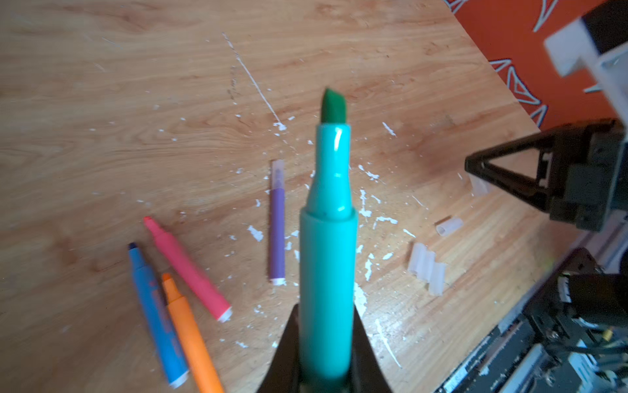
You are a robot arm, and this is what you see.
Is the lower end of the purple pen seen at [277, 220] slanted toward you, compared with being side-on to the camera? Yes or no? Yes.
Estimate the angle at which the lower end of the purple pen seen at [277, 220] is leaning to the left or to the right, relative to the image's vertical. 0°.
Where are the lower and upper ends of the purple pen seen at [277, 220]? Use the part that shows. [277, 285] and [276, 159]
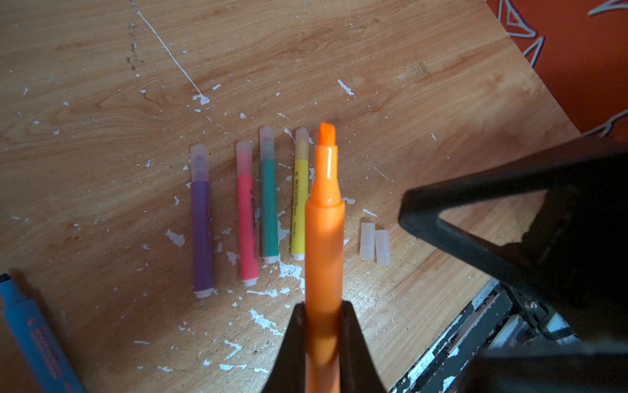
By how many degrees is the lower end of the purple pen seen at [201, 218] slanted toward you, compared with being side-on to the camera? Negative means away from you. 10
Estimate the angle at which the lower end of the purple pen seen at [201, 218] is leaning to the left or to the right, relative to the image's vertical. 2° to the right.
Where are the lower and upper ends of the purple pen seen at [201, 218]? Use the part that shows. [204, 297] and [198, 144]
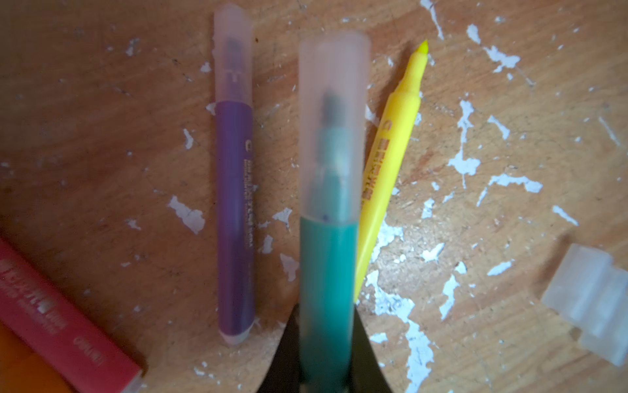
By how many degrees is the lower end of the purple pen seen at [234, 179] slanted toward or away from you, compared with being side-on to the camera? 1° away from me.
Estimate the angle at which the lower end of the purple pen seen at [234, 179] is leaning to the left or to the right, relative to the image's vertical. 1° to the right.
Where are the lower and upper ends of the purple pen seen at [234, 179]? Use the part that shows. [236, 344] and [232, 4]
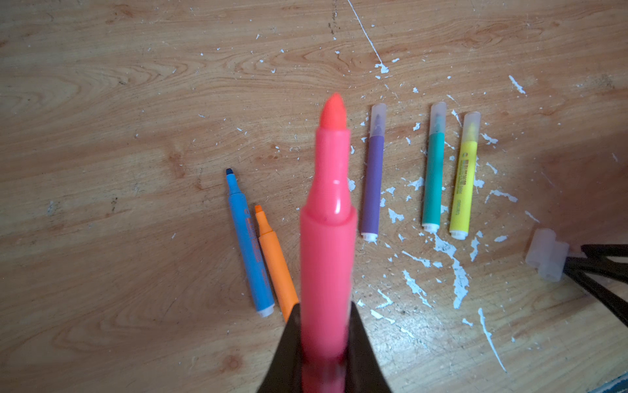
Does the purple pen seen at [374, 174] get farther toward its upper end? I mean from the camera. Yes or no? Yes.
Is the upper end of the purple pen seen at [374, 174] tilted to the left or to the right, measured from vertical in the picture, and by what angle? 4° to the right.
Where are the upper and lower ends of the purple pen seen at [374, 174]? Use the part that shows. [379, 103] and [368, 242]
